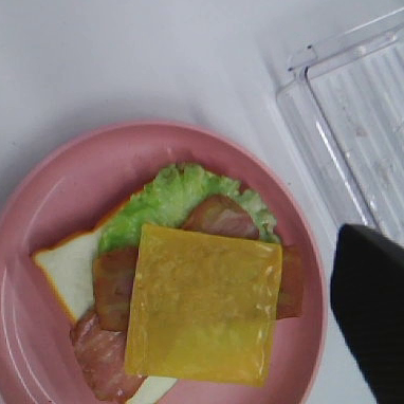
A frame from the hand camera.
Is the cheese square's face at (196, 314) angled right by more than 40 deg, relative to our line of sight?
No
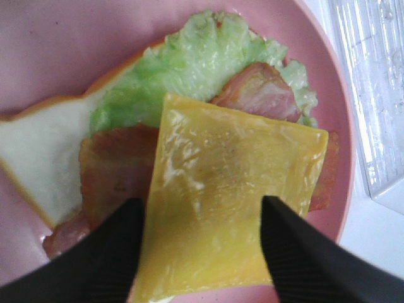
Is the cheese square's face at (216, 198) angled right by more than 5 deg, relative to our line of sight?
Yes
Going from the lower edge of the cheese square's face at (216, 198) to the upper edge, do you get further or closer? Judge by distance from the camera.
Closer
